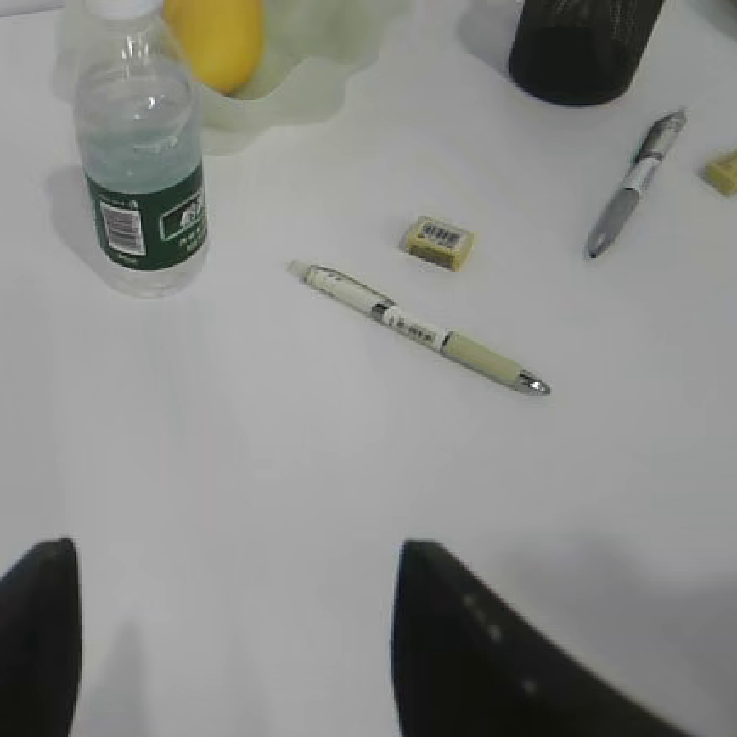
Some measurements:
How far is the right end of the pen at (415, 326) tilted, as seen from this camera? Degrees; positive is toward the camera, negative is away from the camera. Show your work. Ends: right (548, 394); left (291, 262)
Axis, left to right (right, down, forward): (0.85, 0.47, -0.24)
Result: 13
